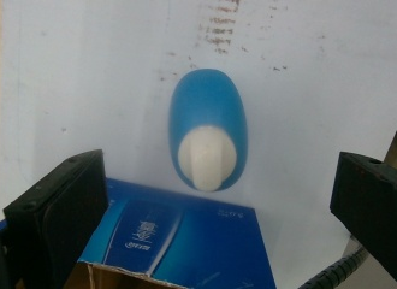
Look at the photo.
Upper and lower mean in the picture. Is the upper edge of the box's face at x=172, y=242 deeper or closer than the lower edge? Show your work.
Normal (right, down, forward): [0.21, -0.95, -0.24]
Result: deeper

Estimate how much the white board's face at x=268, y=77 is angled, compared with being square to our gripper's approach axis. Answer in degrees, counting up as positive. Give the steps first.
Normal (right, down, forward): [-0.05, 0.24, -0.97]
Fingers: [-0.02, -0.30, 0.95]
Result: 4

